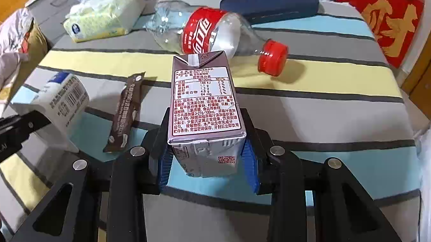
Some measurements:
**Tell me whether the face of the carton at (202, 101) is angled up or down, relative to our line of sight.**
Up.

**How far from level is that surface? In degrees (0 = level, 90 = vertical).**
6°.

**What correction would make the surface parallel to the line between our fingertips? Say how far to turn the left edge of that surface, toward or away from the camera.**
Turn it 4° toward the camera.

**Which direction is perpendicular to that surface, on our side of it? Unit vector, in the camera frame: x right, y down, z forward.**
x=-0.03, y=-0.53, z=-0.85

